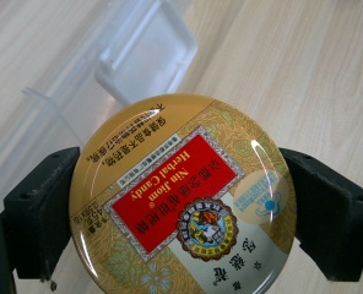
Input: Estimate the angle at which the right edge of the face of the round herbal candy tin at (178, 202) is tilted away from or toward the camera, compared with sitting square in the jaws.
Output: toward by 1°
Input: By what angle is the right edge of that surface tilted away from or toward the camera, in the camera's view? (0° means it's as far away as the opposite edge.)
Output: away by 5°
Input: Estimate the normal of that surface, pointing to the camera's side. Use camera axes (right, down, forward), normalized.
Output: (0.09, -0.20, -0.98)
